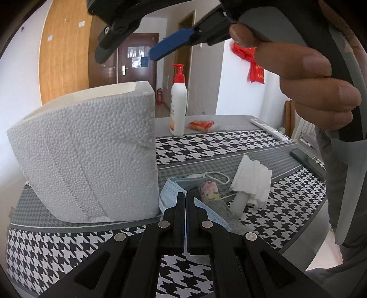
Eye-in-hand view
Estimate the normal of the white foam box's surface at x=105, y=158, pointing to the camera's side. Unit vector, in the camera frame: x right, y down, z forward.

x=0.29, y=0.51, z=-0.81

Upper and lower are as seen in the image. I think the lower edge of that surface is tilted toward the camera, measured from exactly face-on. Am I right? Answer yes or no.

no

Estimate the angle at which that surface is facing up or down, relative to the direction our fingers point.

down by 21°

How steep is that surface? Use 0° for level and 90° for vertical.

89°

